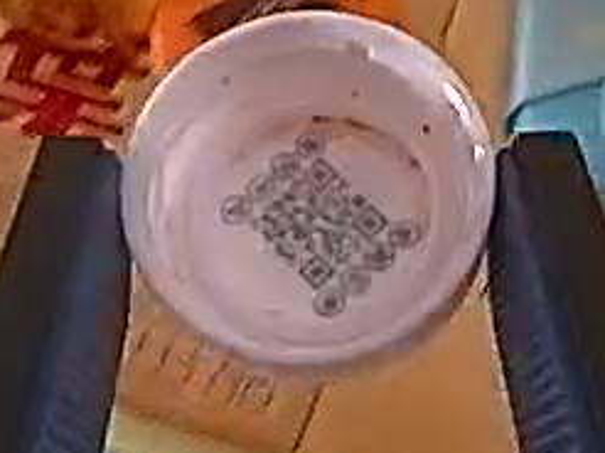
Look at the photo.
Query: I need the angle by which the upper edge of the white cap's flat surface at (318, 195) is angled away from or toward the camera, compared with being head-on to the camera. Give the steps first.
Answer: Normal (right, down, forward): [-0.12, -0.23, -0.97]
Result: 14° away from the camera
